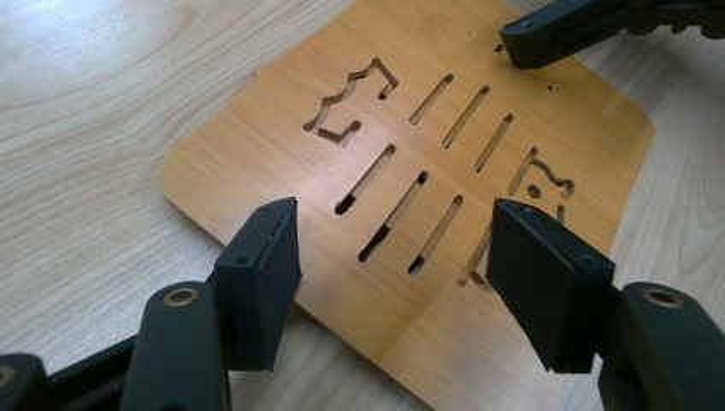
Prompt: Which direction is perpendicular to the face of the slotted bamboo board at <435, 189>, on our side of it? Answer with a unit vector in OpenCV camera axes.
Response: [0.22, -0.37, -0.90]

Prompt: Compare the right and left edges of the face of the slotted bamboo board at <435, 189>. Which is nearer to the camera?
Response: Left.

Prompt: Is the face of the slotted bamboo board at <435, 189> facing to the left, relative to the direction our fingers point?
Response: No.

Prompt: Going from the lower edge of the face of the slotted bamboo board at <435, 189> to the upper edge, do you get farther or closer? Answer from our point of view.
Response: Farther.

